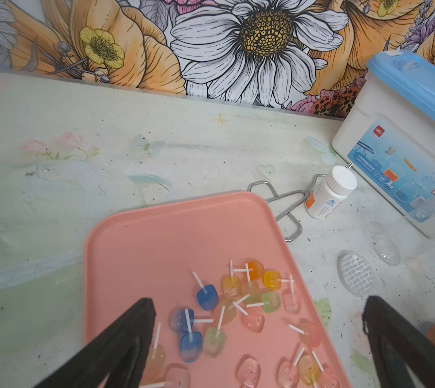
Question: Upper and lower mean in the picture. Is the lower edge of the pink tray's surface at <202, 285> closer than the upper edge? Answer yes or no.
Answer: yes

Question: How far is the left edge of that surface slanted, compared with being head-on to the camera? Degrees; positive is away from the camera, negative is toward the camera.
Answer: -6

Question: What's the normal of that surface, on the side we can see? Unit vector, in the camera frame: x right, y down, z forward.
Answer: [0.16, -0.59, -0.79]

